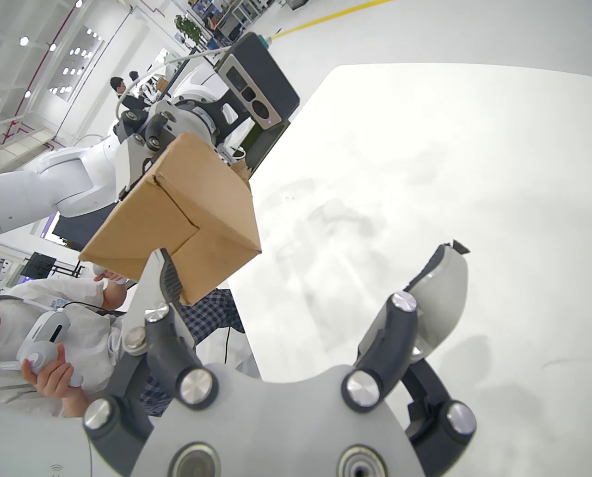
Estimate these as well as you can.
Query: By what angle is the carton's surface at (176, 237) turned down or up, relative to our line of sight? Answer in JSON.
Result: {"direction": "down", "degrees": 39}
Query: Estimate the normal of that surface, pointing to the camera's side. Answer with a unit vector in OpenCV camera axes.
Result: x=0.21, y=0.63, z=-0.75
